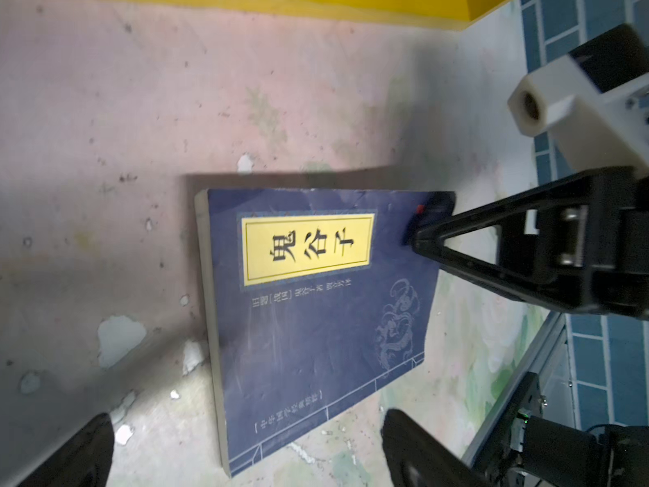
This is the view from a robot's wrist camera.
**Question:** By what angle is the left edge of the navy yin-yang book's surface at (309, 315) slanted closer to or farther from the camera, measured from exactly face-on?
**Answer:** 45 deg closer to the camera

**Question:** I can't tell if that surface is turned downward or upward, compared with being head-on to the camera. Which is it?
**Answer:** Downward

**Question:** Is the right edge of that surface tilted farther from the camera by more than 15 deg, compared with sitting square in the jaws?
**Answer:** Yes

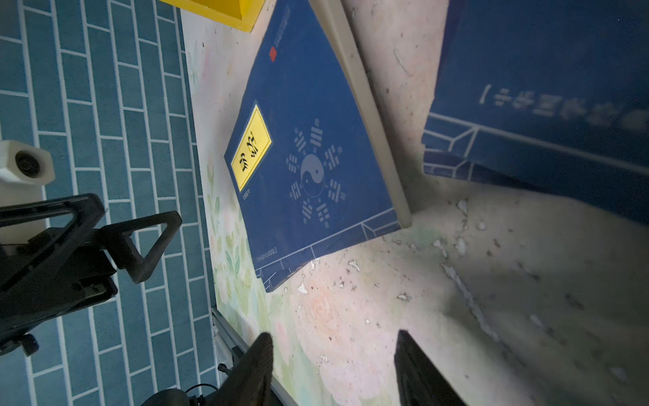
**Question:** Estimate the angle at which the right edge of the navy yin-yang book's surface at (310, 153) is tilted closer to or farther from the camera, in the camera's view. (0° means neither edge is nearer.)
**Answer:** 54 deg closer to the camera

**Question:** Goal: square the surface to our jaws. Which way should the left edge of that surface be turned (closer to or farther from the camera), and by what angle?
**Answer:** Turn it 50 deg closer to the camera

